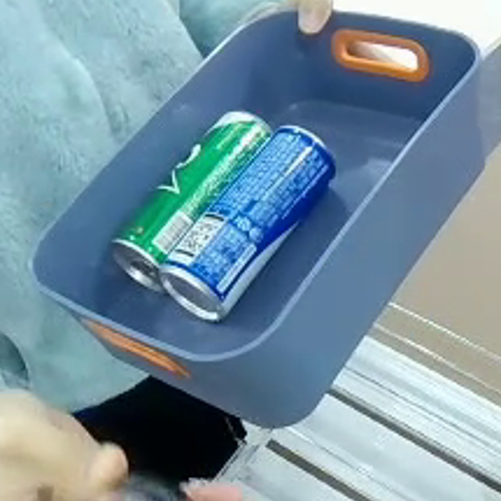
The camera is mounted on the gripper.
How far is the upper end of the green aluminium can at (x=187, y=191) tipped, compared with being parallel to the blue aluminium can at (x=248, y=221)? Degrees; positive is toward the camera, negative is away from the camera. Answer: 1
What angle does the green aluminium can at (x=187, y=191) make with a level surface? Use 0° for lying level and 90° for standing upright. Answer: 4°.
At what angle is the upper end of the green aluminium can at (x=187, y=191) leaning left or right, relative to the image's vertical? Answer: Right by 40°.
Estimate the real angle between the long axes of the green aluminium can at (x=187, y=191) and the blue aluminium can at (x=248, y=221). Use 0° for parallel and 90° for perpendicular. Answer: 2°.
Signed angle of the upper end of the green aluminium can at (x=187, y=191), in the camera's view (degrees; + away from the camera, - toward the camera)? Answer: 22
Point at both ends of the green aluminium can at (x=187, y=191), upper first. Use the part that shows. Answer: (x=254, y=113) and (x=123, y=271)
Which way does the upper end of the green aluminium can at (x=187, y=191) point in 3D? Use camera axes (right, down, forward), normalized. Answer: [0.56, -0.74, 0.37]
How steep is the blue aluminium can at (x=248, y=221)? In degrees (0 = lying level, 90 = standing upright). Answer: 2°.
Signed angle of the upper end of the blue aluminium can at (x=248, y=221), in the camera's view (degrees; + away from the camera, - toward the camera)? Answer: 24
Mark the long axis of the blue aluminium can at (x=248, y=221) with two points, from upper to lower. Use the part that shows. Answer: (x=318, y=140) and (x=179, y=305)
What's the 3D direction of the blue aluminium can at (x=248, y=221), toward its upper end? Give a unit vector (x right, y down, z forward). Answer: [0.58, -0.72, 0.38]
